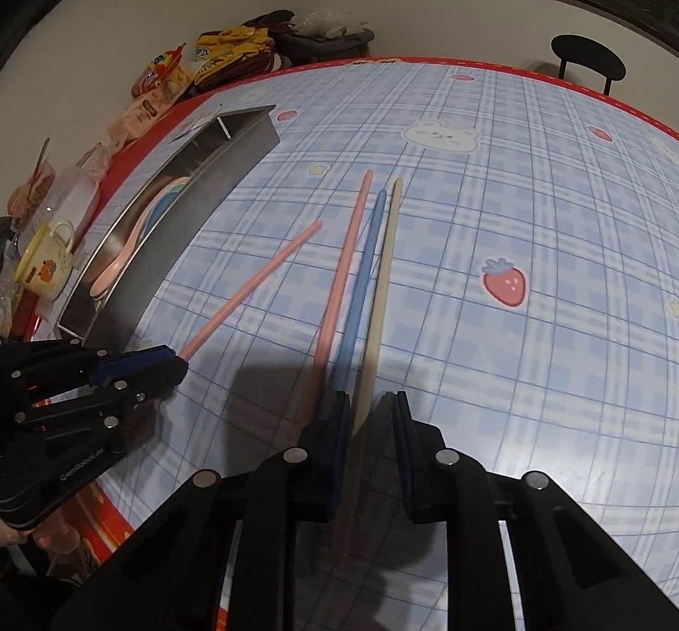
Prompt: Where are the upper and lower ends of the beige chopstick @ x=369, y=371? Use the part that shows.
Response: x=398, y=177 and x=338, y=563

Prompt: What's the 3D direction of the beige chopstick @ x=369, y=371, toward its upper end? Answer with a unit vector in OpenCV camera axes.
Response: x=0.19, y=-0.90, z=0.38

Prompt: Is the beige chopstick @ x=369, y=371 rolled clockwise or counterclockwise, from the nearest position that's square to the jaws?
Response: clockwise

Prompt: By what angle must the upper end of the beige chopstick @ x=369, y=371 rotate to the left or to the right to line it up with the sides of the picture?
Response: turn it to the left by 9°

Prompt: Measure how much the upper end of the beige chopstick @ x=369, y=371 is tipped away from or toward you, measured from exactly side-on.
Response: away from me by 21°

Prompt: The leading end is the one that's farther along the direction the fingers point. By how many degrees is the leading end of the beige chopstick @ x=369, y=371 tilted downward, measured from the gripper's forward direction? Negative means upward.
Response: -53

